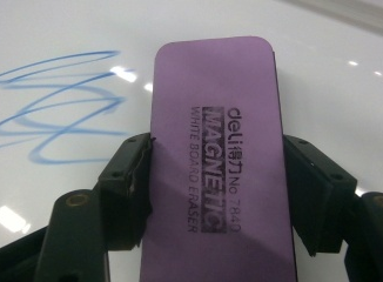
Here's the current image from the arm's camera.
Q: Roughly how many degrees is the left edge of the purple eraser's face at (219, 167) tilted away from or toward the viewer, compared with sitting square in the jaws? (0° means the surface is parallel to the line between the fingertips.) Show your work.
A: Normal (right, down, forward): [-0.11, -0.24, -0.96]
Line between the fingertips: [1.00, 0.01, 0.02]
Result: Away from the viewer by 7 degrees
